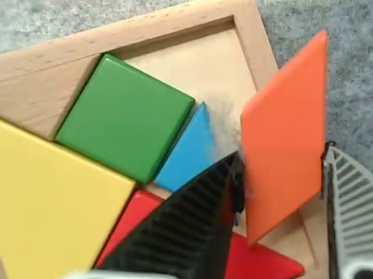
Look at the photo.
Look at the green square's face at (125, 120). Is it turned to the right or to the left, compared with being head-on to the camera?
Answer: to the left
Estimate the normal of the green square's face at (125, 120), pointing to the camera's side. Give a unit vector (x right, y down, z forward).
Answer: [-0.09, 0.02, -1.00]
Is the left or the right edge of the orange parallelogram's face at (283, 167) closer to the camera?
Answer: the right edge
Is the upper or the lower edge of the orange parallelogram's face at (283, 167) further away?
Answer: the lower edge
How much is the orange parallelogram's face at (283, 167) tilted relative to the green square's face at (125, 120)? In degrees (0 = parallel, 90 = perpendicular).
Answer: 33 degrees
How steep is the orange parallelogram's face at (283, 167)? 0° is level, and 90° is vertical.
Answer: 33 degrees
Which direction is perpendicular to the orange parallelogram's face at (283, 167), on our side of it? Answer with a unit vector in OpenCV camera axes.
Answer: [-0.60, 0.17, -0.78]
